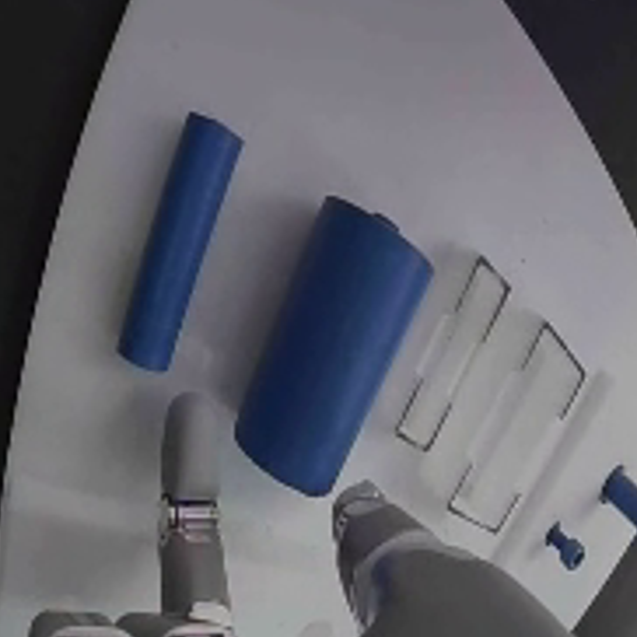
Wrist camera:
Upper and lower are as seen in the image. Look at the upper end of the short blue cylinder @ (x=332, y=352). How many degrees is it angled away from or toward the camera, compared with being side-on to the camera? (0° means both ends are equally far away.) 4 degrees toward
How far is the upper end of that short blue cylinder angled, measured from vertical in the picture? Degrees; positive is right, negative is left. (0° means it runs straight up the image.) 24
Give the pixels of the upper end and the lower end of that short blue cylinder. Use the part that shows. (x=390, y=223) and (x=276, y=478)
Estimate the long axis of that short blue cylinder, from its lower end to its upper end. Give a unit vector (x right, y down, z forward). [0.47, -0.88, -0.03]
